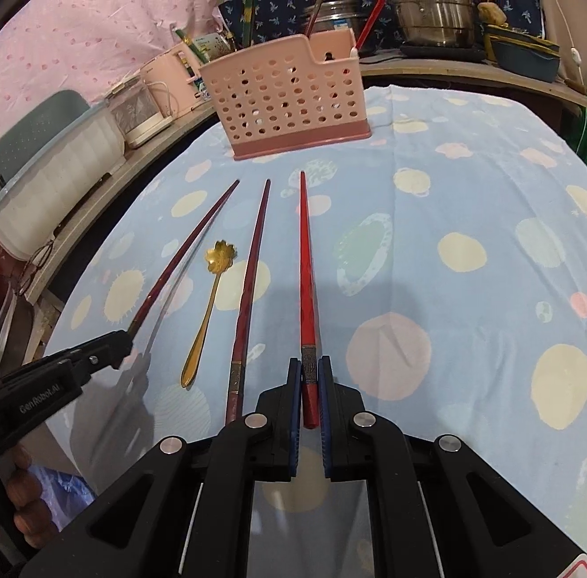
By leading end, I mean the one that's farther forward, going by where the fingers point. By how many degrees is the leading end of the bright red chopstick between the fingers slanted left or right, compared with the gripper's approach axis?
3 deg left
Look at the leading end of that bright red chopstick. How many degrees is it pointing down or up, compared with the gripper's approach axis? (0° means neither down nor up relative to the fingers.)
33 deg up
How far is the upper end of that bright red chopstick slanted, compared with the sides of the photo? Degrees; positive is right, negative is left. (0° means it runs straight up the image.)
-2
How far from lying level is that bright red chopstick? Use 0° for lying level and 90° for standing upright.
6 deg
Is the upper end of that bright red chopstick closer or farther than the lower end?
Farther
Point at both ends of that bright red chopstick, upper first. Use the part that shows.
(302, 171) and (312, 428)
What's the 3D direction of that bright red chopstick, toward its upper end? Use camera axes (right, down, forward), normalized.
(0.00, -0.72, 0.69)
